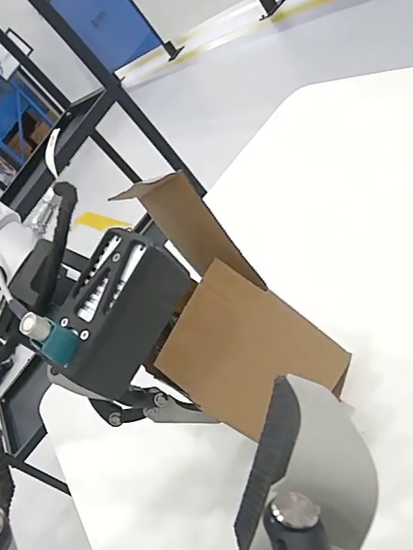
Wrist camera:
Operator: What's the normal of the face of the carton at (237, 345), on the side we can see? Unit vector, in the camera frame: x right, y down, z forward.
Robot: x=0.40, y=0.01, z=-0.92
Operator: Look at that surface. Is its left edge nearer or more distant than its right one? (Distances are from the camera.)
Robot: nearer
